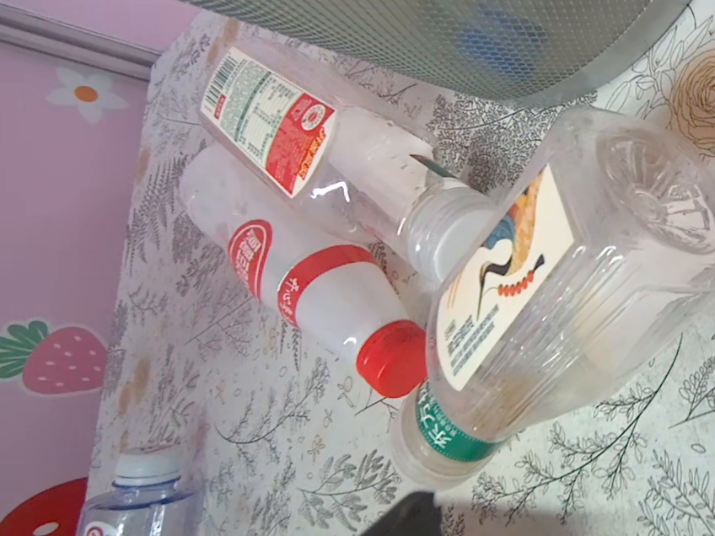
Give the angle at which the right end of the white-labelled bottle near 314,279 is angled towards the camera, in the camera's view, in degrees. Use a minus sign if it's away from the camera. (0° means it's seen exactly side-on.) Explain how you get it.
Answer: Ends: right 426,377; left 182,162
Axis, left to right (right, down, forward): (0.54, 0.50, -0.67)
Result: 46
